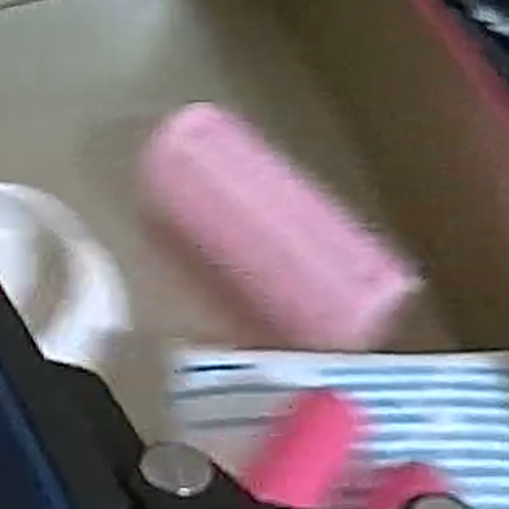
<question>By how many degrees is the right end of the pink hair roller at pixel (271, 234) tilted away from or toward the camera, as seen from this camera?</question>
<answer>toward by 23°</answer>
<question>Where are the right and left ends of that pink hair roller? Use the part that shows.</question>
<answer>(379, 341) and (157, 128)</answer>
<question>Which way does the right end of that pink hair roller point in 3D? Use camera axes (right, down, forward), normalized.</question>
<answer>[0.68, 0.63, -0.38]</answer>
